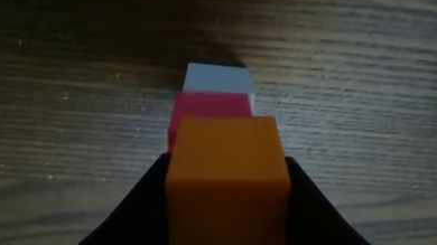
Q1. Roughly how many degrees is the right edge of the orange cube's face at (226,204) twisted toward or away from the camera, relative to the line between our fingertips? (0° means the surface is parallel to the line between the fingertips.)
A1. 5° away.

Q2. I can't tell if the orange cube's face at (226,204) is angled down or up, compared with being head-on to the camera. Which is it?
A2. Down.

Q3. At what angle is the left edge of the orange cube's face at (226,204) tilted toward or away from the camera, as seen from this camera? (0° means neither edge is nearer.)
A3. 2° toward.

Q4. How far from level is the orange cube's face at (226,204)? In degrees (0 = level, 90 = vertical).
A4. 5°.

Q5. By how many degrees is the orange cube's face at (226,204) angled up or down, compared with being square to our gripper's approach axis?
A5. 16° up.

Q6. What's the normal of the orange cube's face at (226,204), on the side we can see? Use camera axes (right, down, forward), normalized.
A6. [0.00, 0.38, -0.92]

